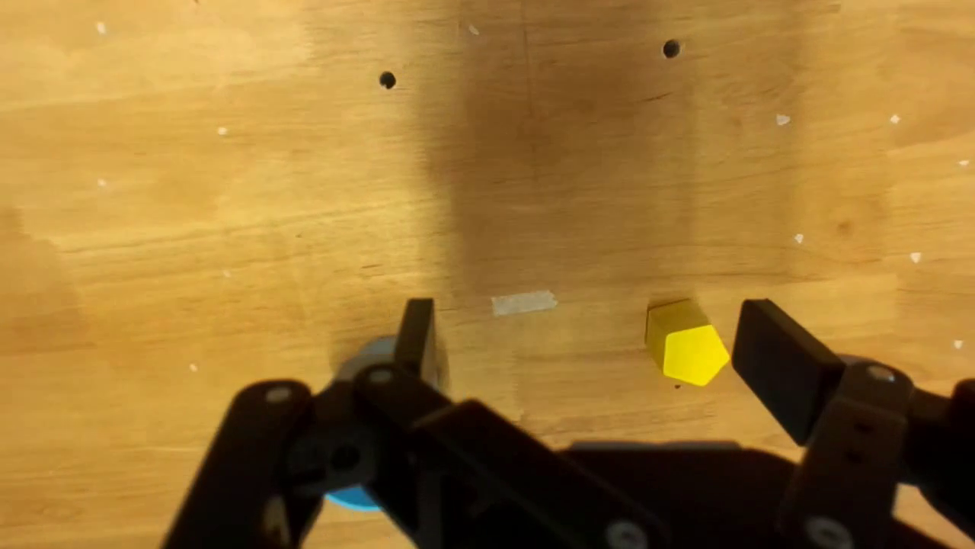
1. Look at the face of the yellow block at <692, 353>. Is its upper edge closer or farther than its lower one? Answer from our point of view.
Closer
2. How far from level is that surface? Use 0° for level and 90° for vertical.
5 deg
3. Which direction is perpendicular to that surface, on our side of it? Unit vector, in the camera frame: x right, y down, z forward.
x=-0.02, y=0.35, z=-0.94
